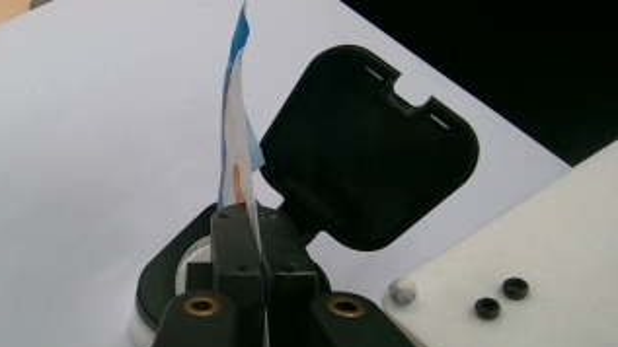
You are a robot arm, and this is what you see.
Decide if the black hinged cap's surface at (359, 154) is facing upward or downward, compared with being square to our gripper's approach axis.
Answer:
down
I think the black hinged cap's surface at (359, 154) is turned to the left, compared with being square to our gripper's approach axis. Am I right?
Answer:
yes
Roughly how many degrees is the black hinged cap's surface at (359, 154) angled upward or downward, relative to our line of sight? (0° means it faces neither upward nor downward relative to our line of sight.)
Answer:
20° down
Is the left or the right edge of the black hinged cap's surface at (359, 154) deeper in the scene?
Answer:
left
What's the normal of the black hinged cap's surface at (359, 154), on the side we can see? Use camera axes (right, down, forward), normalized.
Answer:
x=-0.38, y=0.36, z=-0.85
